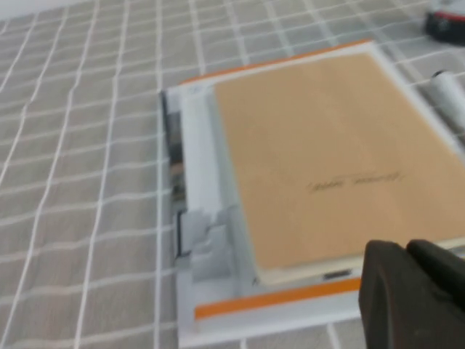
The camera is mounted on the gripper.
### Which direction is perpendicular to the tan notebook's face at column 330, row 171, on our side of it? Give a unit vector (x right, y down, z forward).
x=-0.16, y=-0.75, z=-0.64

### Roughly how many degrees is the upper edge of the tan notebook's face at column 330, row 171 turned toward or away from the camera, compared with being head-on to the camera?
49° away from the camera

